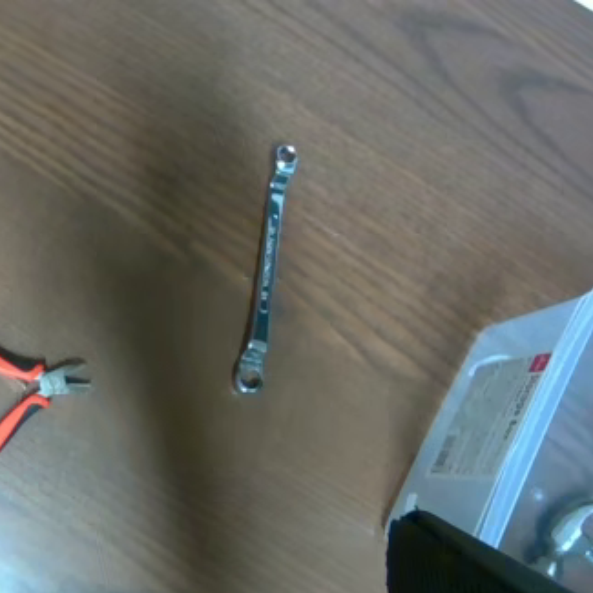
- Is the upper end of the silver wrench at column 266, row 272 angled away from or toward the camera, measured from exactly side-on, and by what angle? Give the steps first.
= Ends: upper column 284, row 144; lower column 248, row 393
Axis, lower to upper (right, down, forward): x=0.11, y=-0.94, z=0.32
Result: away by 21°
